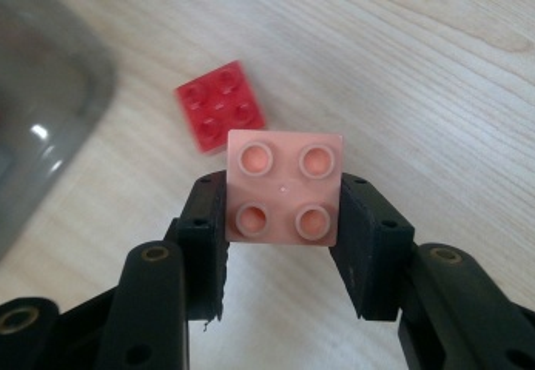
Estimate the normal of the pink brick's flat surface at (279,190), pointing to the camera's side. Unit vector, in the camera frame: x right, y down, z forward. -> (0.01, 0.11, -0.99)
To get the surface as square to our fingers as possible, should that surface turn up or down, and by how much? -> turn it down by 12°
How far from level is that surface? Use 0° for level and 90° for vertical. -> 6°
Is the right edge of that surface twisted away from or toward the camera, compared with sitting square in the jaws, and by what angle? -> toward by 3°
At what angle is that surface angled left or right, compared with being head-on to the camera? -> right by 3°
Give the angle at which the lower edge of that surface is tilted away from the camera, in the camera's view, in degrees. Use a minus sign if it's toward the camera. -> 7
